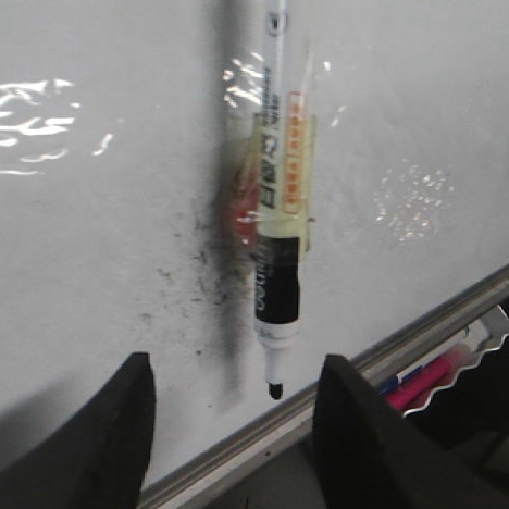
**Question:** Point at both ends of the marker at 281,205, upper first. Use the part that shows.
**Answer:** 286,0 and 277,399

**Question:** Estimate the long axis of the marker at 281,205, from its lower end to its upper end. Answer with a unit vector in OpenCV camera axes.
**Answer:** (0.01, -0.95, -0.32)

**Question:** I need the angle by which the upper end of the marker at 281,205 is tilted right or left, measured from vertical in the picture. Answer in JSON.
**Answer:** {"direction": "right", "degrees": 1}

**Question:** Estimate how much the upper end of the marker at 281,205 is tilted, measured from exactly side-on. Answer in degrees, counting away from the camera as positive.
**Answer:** -15

